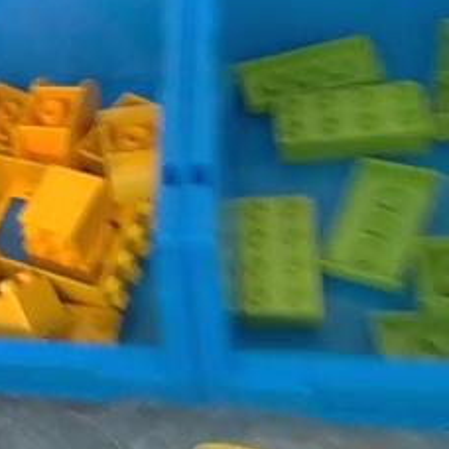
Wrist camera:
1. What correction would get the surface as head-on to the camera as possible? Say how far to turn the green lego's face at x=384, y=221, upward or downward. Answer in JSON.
{"turn": "down", "degrees": 31}
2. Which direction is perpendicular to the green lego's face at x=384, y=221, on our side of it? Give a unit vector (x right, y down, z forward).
(-0.21, -0.50, -0.84)
